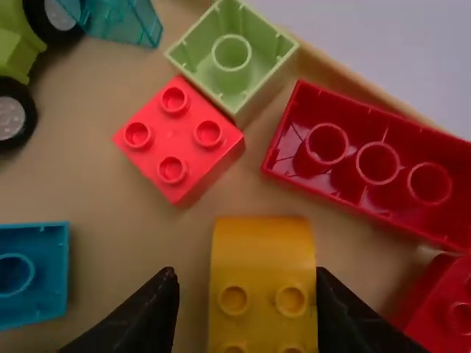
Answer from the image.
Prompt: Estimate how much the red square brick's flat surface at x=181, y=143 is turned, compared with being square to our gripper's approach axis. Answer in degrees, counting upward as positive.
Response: 28

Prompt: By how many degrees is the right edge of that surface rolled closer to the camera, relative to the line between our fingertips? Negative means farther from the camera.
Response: 2

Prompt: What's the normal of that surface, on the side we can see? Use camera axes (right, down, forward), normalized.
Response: (-0.05, -0.05, -1.00)

